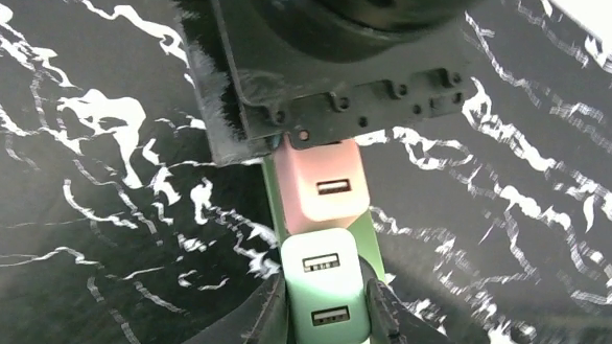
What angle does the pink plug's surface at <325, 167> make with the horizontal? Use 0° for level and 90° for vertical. 2 degrees
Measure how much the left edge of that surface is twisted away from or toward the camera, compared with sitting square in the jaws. 14 degrees toward
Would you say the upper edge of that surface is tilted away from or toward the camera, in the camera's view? away
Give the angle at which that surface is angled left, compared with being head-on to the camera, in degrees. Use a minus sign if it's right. -13
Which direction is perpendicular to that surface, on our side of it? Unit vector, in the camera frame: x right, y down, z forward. (0.17, -0.27, -0.95)
